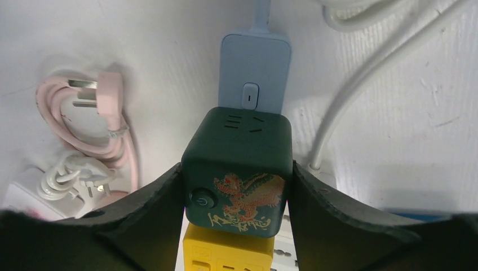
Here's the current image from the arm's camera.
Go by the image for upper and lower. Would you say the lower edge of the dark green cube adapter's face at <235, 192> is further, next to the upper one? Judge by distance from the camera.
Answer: yes
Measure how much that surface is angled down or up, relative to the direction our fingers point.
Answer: up by 21°
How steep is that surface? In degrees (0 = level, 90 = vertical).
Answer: 5°
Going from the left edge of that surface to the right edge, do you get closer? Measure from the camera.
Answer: yes
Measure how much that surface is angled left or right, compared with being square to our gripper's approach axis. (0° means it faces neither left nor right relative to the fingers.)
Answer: left by 10°
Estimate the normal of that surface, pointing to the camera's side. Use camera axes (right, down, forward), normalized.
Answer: x=-0.15, y=0.48, z=-0.86
